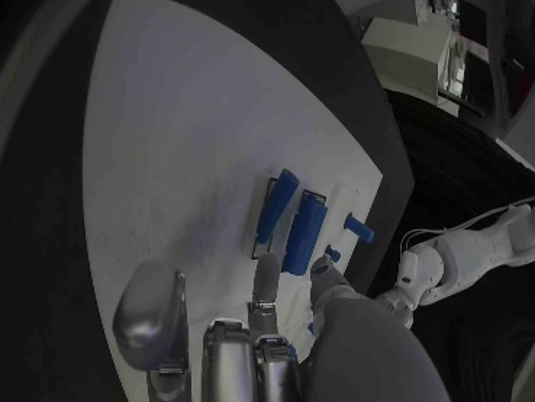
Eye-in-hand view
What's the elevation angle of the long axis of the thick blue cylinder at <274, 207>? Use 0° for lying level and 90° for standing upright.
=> 18°
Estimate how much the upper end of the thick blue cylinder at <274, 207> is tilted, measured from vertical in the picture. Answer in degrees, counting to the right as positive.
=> 27
